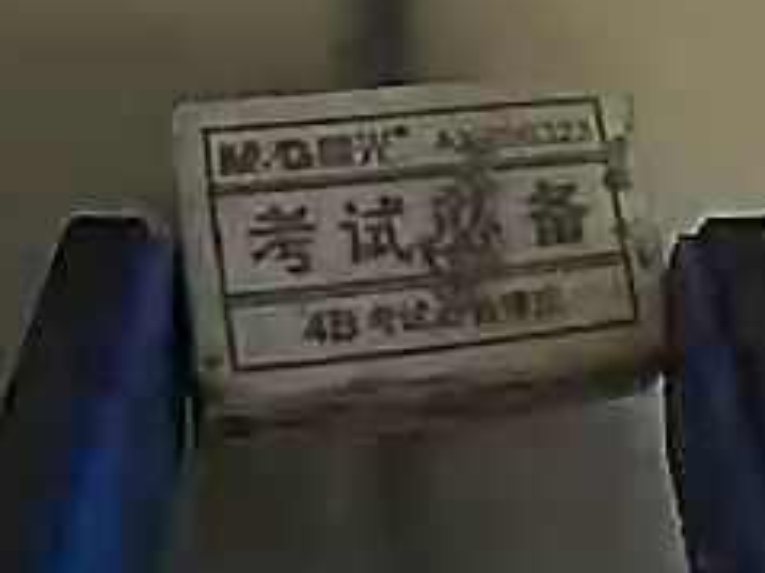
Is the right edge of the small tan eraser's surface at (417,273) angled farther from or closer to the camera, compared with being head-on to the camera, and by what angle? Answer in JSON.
{"direction": "farther", "degrees": 3}
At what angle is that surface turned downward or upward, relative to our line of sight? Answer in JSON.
{"direction": "up", "degrees": 11}
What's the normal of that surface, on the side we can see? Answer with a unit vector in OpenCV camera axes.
[0.04, -0.18, -0.98]
